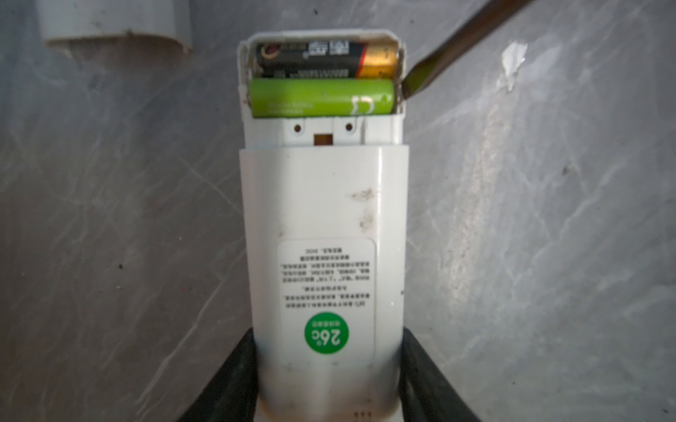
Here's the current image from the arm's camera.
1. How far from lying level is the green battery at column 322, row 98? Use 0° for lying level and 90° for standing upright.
7°
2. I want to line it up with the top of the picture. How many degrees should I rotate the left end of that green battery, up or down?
turn it down by 1°
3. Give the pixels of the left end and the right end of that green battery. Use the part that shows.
column 248, row 97 and column 394, row 98
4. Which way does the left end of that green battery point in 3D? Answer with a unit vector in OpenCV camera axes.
(-1.00, 0.00, -0.05)
